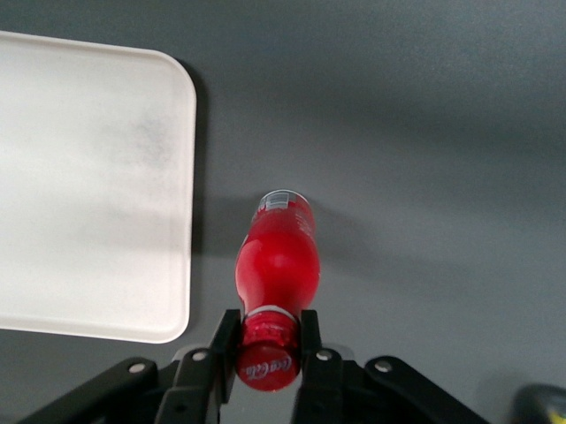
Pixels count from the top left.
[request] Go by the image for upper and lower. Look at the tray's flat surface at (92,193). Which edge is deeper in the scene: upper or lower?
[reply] lower
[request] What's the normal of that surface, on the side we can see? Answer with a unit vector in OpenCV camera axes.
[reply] [-0.02, 0.29, -0.96]
